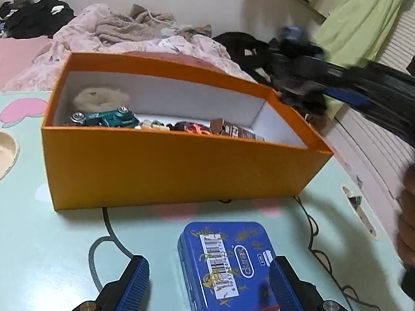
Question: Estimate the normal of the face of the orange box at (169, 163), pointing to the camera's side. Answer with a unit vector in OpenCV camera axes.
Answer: [0.31, 0.71, -0.63]

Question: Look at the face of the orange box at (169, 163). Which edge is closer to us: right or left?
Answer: Left.

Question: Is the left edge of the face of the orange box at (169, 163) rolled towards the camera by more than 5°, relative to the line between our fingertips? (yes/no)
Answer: Yes.

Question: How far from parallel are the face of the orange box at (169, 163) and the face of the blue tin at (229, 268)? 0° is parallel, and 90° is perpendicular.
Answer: 87°.

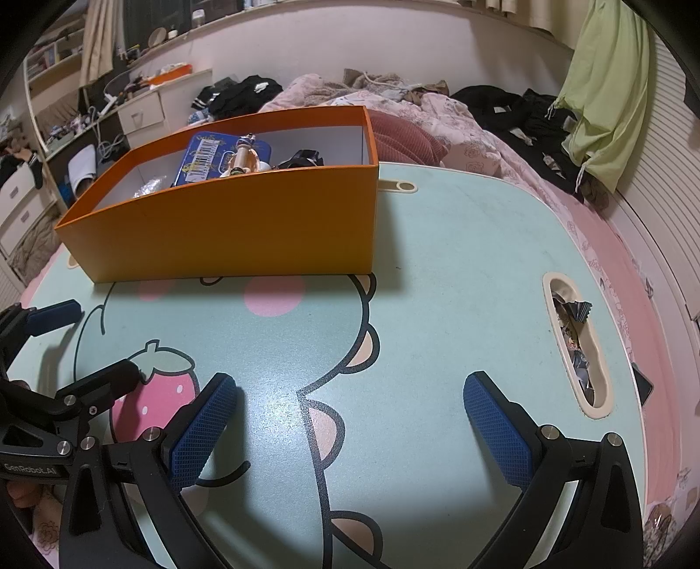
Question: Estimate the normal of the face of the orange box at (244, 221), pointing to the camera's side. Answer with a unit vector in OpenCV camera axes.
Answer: [0.02, 0.82, -0.58]

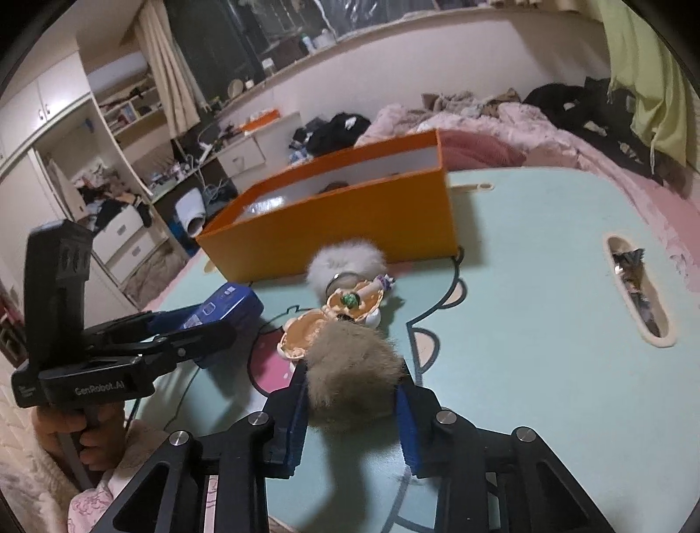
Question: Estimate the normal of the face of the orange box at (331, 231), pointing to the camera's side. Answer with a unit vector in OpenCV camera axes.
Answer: [-0.24, 0.67, -0.70]

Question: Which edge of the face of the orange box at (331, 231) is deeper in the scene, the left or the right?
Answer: Left.

